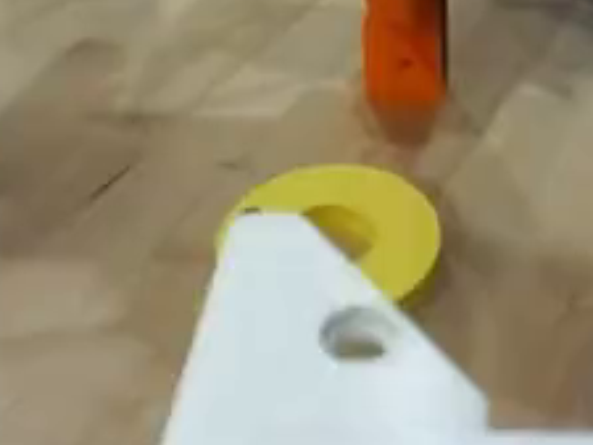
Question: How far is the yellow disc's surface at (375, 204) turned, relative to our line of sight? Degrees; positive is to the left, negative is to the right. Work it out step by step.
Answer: Normal (right, down, forward): (-0.11, -0.71, -0.69)
Result: 5

